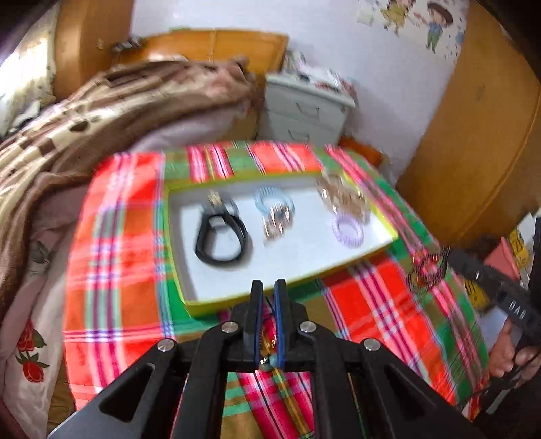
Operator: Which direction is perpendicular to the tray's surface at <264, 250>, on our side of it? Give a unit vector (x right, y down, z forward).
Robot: x=0.21, y=-0.67, z=-0.72
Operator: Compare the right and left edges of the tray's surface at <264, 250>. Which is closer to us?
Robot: left
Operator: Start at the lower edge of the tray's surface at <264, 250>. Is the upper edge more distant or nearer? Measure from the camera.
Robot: more distant
